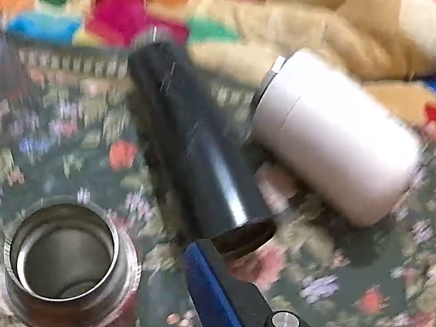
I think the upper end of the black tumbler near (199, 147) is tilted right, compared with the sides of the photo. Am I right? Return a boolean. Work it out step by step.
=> Ends: upper (148, 42); lower (242, 255)
Result: False
